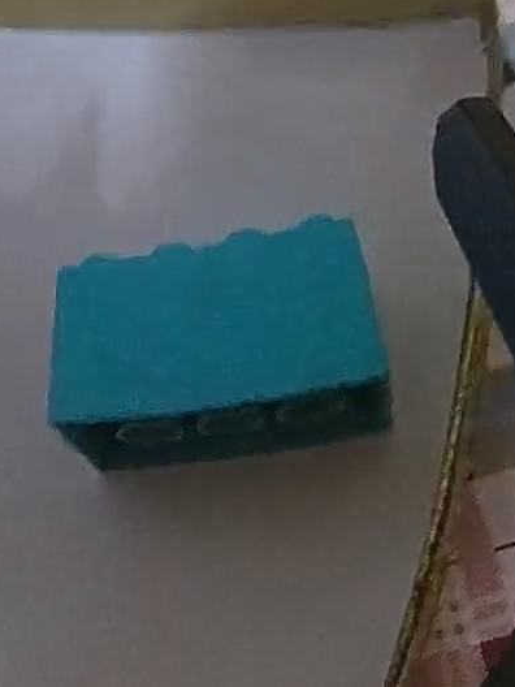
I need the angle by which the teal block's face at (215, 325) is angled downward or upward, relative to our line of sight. up by 28°
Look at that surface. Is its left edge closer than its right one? no
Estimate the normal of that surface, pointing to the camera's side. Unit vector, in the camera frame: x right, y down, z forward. x=-0.15, y=-0.44, z=-0.89
